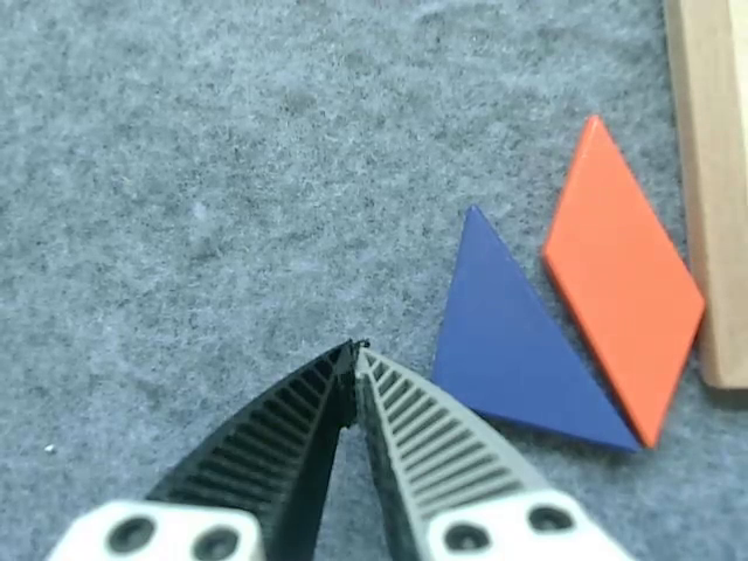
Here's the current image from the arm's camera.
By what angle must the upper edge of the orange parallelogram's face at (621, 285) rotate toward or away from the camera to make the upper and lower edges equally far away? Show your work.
Normal (right, down, forward): (-0.15, -0.06, -0.99)
Result: Turn it 3° toward the camera
